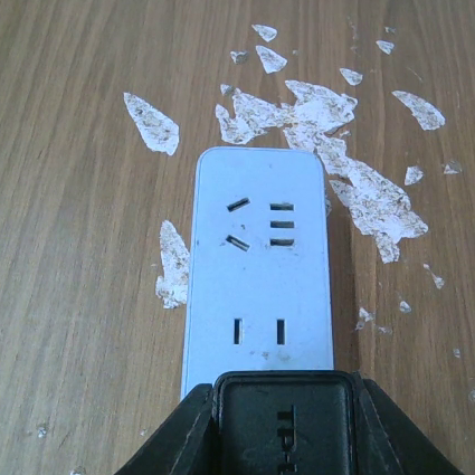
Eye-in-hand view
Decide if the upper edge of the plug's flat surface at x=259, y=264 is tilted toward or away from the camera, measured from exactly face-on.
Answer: Away.
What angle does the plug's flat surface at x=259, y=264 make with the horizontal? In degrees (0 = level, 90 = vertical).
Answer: 1°.
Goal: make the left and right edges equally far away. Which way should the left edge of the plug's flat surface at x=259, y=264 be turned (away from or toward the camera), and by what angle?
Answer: Turn it away from the camera by 2°.
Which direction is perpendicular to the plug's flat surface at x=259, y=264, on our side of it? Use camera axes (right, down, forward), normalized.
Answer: [-0.01, -0.40, -0.92]
